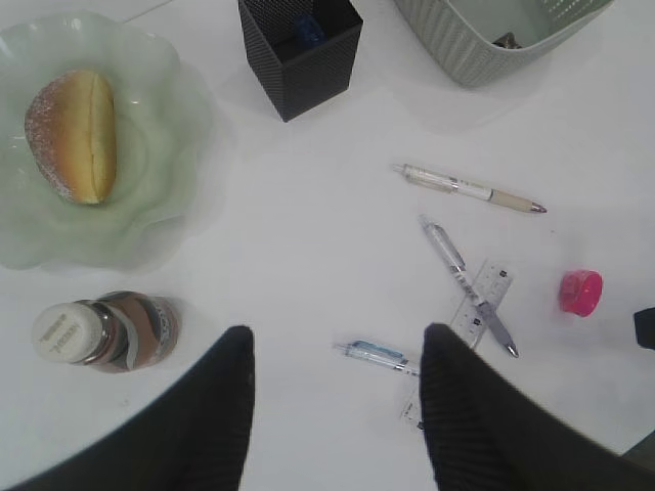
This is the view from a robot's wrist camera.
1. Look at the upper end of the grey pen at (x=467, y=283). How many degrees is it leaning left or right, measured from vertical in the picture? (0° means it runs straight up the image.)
33° left
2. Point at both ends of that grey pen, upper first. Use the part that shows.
(x=423, y=214) and (x=515, y=358)
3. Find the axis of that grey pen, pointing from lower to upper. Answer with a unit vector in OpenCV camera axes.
[-0.51, -0.85, 0.11]
